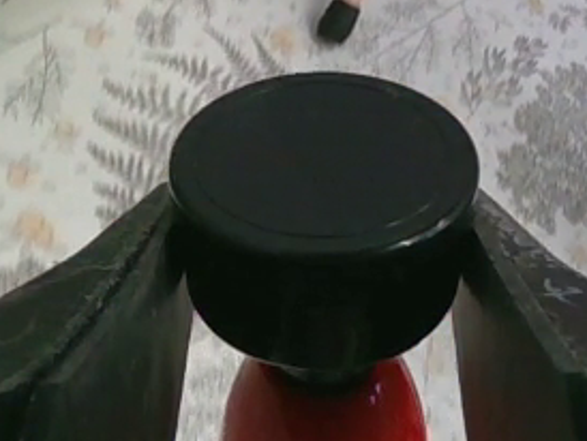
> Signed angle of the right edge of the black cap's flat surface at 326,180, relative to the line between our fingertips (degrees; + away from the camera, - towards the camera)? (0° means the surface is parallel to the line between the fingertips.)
1
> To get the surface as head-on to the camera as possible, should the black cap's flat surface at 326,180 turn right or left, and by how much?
turn it 1 deg left
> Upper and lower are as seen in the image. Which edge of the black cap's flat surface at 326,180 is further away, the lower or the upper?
the upper edge
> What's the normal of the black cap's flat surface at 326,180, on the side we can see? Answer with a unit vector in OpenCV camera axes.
[-0.01, -0.71, -0.71]
